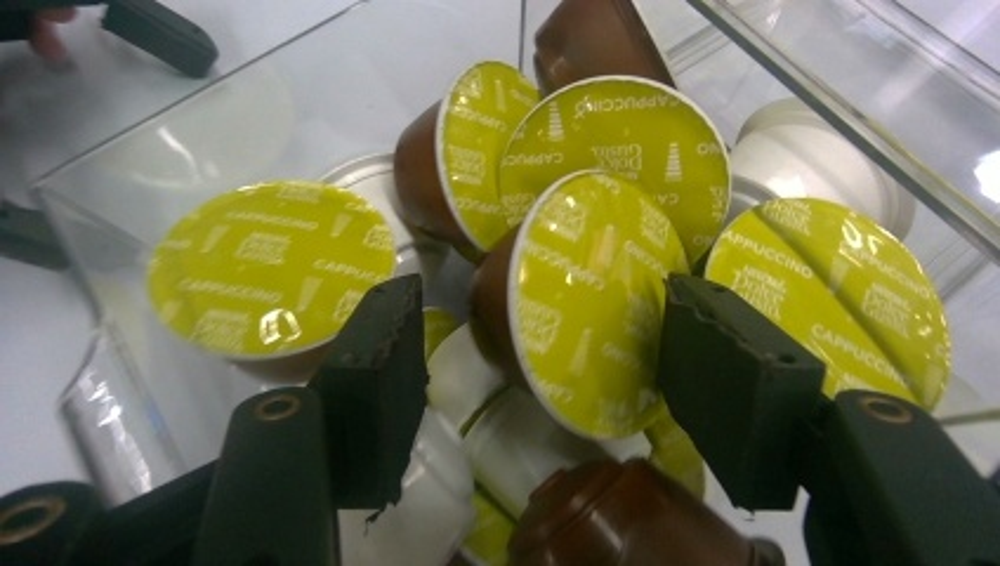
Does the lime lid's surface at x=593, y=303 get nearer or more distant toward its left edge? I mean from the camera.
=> nearer
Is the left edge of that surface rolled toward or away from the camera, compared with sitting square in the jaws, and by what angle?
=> 23 degrees toward the camera
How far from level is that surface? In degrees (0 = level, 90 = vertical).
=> 28 degrees
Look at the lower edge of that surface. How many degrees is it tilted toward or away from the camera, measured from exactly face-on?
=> 4 degrees toward the camera
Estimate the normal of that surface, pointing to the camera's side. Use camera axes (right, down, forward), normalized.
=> [0.39, -0.09, -0.92]
